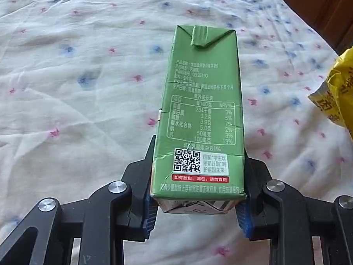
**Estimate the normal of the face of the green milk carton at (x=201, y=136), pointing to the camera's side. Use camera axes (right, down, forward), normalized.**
[0.04, -0.42, -0.91]

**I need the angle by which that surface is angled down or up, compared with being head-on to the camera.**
24 deg up

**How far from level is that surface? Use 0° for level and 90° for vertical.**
7 deg

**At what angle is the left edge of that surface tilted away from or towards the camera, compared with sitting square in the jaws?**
5 deg towards

